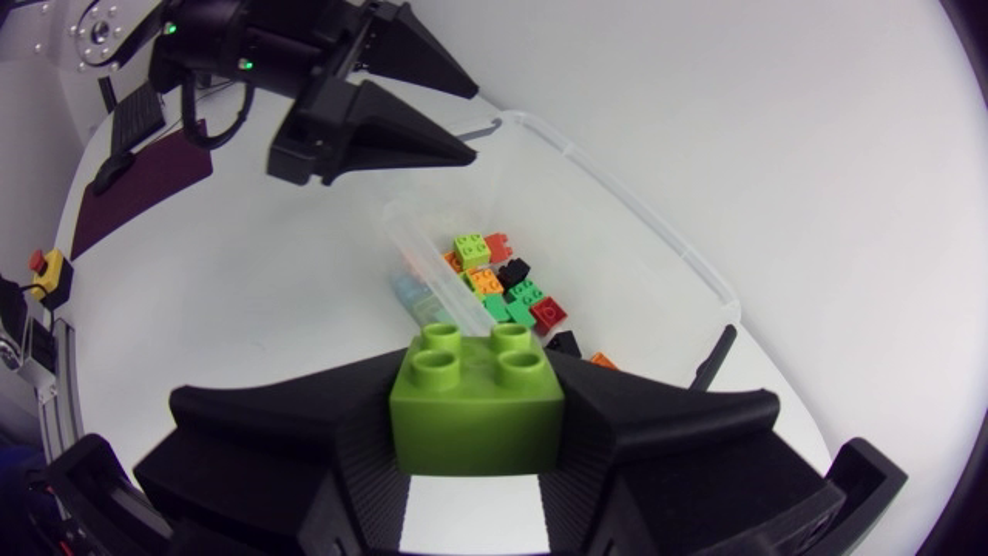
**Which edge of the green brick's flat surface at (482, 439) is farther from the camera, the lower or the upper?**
lower

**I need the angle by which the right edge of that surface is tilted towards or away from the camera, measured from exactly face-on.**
away by 6°

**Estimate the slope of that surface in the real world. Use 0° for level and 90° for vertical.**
47°

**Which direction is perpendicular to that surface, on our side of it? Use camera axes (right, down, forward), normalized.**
[0.11, 0.21, -0.97]

